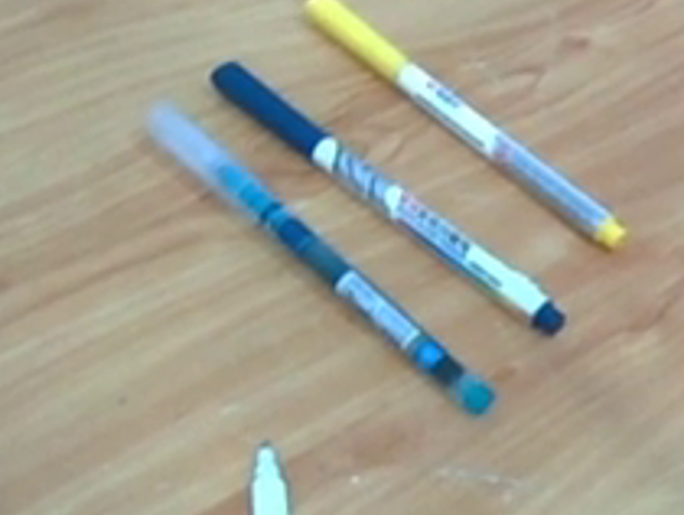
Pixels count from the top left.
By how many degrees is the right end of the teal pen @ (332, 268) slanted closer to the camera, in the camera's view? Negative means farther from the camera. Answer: 28
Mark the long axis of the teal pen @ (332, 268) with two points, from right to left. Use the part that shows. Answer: (489, 406) and (152, 110)
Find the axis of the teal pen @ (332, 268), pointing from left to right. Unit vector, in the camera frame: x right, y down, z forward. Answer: (0.65, 0.61, -0.45)
